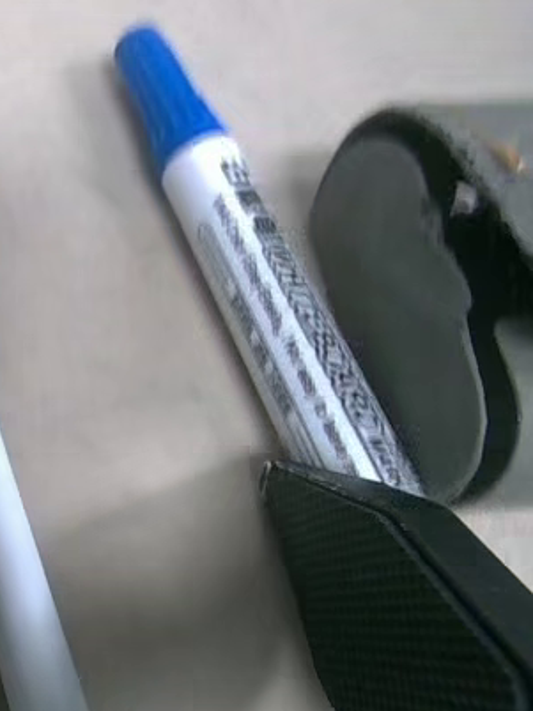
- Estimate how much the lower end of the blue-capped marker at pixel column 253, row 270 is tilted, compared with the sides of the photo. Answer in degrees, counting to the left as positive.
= -27
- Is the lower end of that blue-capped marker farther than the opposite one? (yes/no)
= No
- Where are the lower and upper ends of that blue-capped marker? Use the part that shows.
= column 372, row 509 and column 129, row 31
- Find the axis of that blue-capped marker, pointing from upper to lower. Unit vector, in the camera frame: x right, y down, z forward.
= [0.40, 0.86, -0.31]
